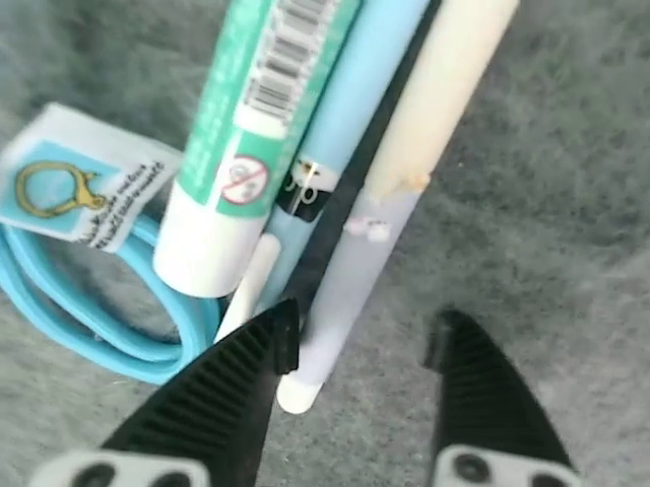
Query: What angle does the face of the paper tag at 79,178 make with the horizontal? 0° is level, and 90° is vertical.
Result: 25 degrees
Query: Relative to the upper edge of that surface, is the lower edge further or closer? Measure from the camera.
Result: further
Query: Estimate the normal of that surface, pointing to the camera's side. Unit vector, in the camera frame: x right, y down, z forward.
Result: [0.37, 0.58, -0.73]
